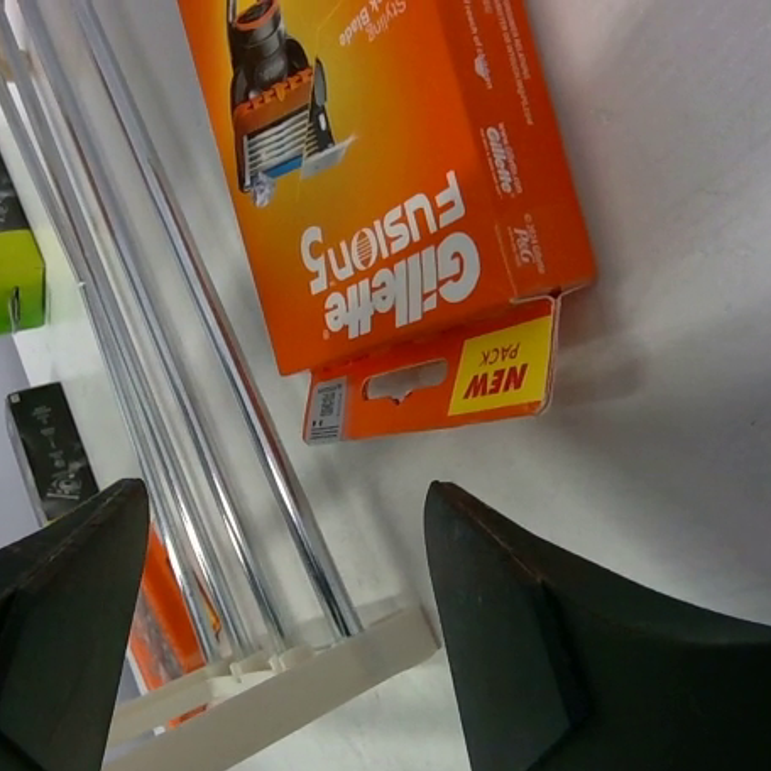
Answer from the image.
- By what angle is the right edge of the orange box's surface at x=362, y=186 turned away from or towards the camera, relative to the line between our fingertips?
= Towards by 58°
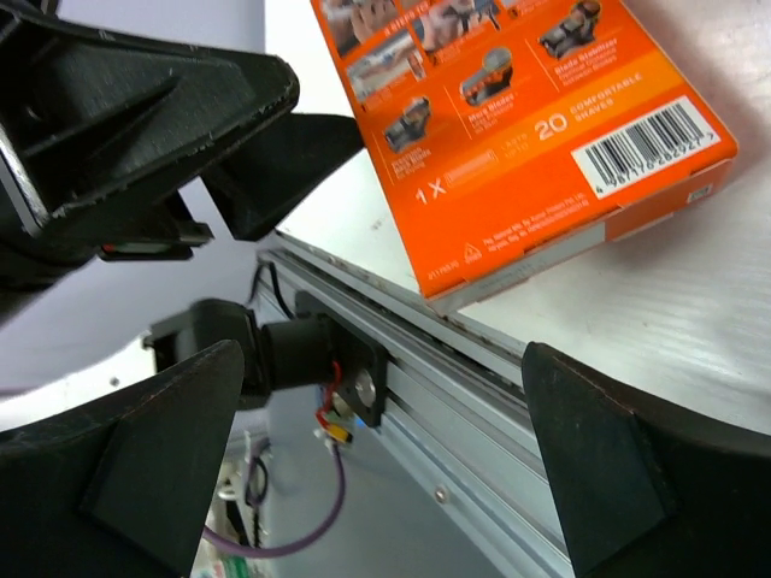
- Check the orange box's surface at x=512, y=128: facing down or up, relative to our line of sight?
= Up
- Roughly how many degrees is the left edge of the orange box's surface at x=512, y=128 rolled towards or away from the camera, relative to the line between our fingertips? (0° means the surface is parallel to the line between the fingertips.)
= Away by 26°
